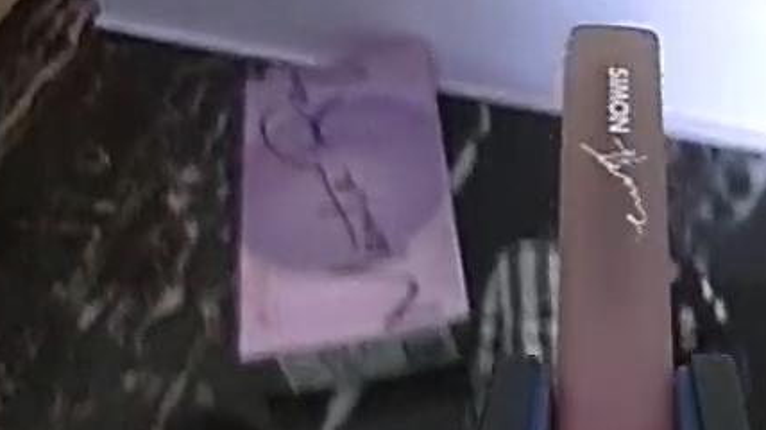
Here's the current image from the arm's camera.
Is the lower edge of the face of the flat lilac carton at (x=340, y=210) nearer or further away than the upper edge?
nearer
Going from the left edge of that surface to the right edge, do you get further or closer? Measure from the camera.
closer
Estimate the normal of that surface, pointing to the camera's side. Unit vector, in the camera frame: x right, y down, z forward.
(-0.24, -0.63, -0.74)
